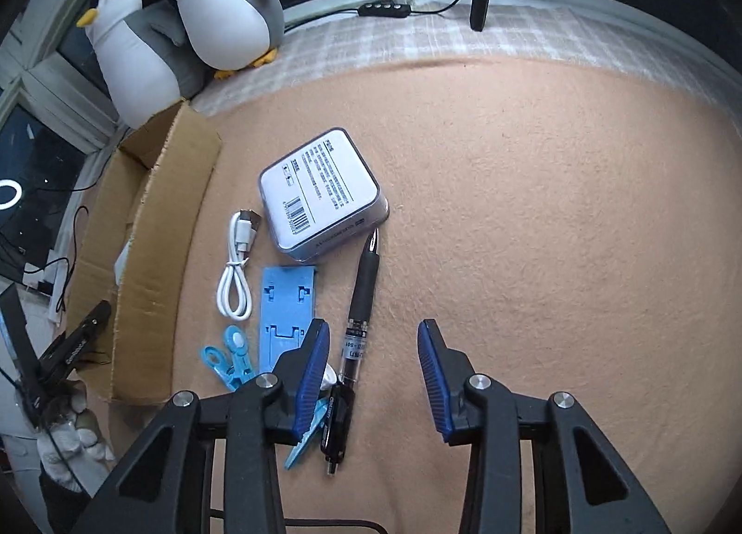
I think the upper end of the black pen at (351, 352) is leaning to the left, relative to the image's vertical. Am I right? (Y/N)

N

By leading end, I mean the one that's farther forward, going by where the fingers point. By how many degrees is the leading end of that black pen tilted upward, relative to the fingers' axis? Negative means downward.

57

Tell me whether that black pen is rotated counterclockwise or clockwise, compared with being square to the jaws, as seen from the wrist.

CW.

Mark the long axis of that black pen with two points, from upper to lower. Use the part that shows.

(375, 228) and (328, 474)

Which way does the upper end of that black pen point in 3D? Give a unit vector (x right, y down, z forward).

x=0.18, y=-0.95, z=0.26

